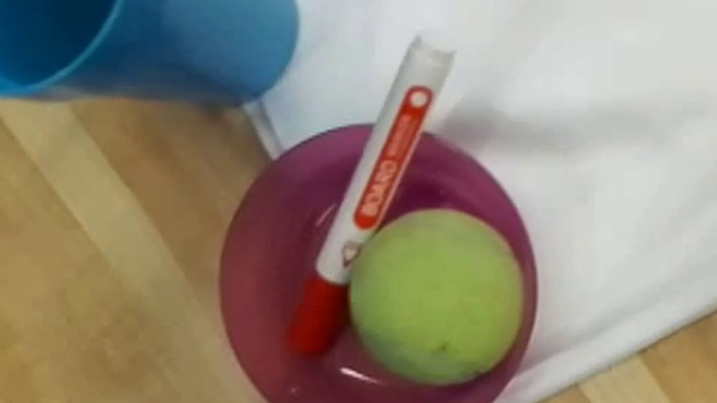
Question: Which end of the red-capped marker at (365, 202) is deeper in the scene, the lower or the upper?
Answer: Lower.

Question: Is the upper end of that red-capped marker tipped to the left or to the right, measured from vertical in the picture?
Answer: Right.

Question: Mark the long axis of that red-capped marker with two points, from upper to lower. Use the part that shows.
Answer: (434, 45) and (298, 353)

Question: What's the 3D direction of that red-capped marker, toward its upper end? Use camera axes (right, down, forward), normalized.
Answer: [0.36, -0.79, -0.51]

